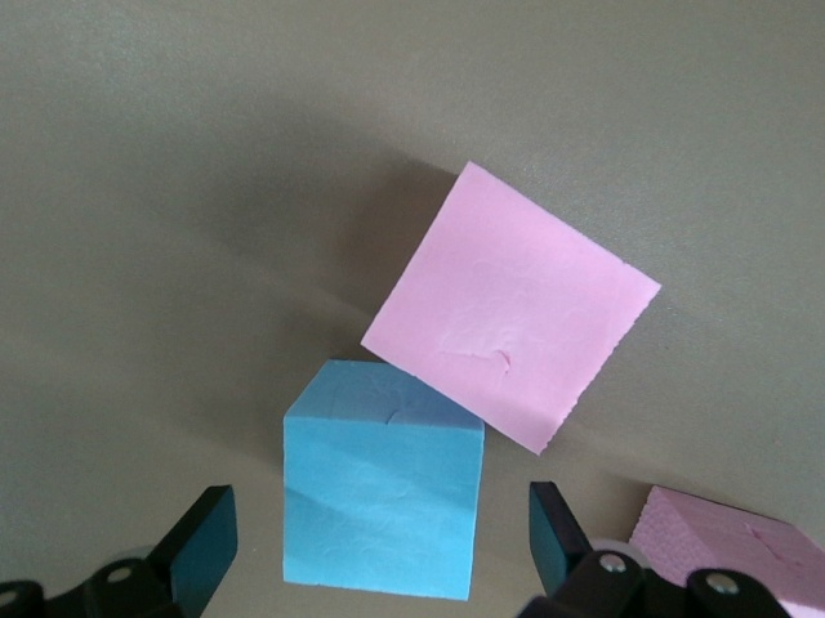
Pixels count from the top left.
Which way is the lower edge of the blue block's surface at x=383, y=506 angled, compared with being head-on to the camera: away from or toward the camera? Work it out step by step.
Normal (right, down, forward): (-0.06, 0.17, -0.98)
Result: away
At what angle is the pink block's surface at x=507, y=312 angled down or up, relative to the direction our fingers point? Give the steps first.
Normal (right, down, forward): (-0.08, 0.19, -0.98)
Fingers: (0.00, -0.11, 0.99)
Result: 4° down
